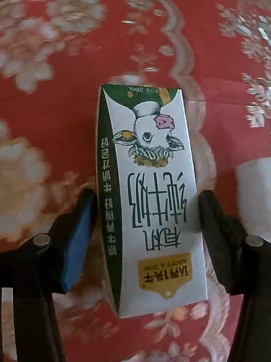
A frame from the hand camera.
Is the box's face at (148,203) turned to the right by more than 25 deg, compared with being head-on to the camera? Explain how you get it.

Normal (right, down, forward): x=0.19, y=-0.18, z=-0.97
Result: no

